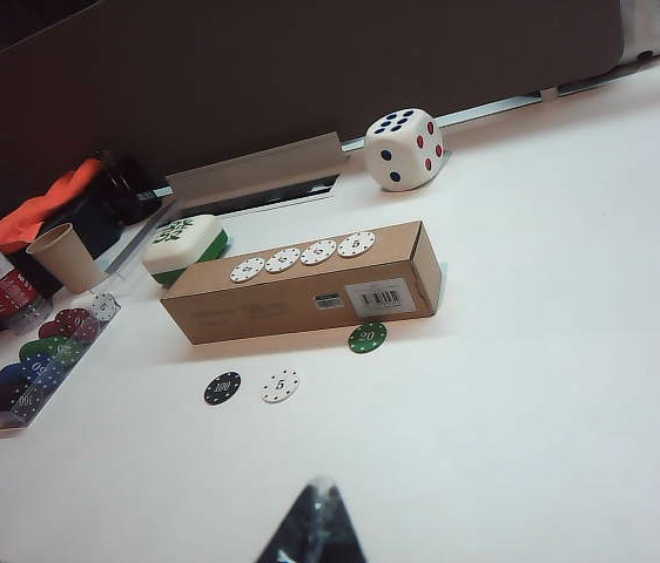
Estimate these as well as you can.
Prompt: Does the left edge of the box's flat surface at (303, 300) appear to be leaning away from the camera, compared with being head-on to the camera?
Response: yep

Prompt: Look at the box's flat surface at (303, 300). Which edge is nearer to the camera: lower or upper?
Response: the upper edge

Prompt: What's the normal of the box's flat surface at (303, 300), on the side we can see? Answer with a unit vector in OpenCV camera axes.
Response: [-0.31, 0.60, -0.74]

